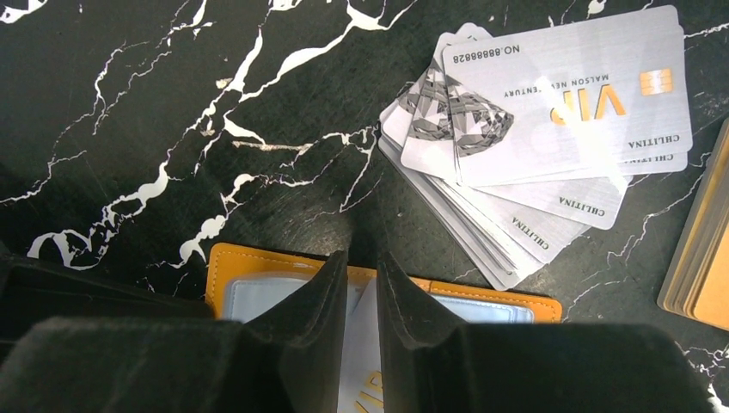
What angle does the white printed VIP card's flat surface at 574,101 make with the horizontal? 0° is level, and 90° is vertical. 0 degrees
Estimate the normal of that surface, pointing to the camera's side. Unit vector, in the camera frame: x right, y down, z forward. x=-0.07, y=0.05, z=-1.00
